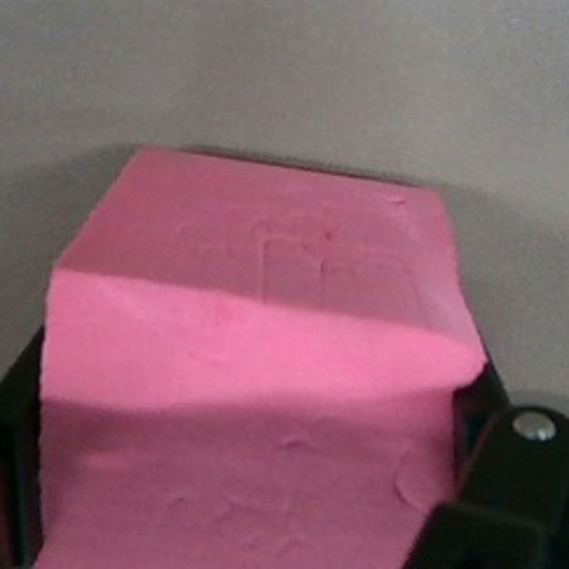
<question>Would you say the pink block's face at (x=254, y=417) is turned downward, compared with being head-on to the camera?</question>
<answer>Yes.</answer>
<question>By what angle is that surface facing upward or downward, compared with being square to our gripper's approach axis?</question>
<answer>Up by 2°.</answer>
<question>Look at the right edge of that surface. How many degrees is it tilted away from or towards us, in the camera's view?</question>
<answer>Towards by 2°.</answer>
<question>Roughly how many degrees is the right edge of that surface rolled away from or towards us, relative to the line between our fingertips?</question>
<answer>Away by 2°.</answer>
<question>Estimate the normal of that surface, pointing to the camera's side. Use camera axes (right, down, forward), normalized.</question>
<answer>x=0.00, y=0.37, z=-0.93</answer>
